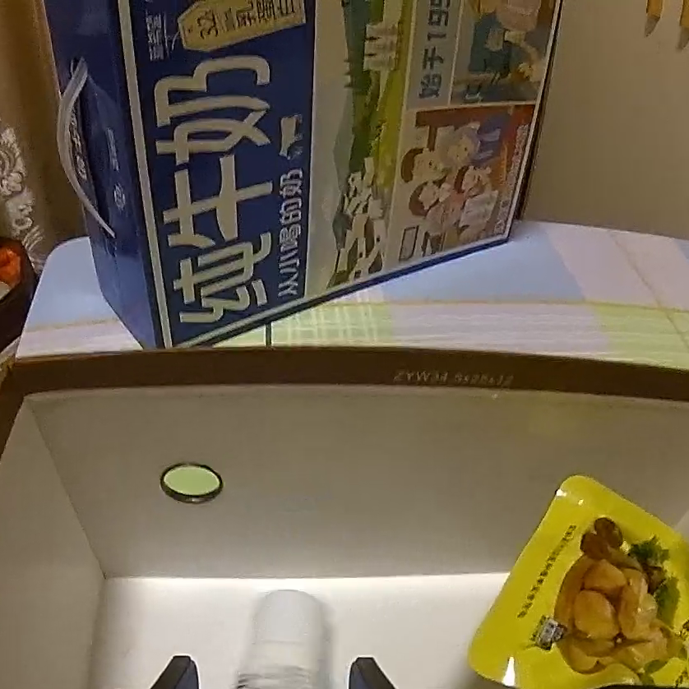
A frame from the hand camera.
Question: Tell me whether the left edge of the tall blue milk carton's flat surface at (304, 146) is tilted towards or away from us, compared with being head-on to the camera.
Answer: towards

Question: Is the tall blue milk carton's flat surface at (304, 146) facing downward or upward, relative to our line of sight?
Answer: down

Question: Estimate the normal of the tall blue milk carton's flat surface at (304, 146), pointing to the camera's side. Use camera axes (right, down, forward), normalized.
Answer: (0.59, 0.56, -0.58)

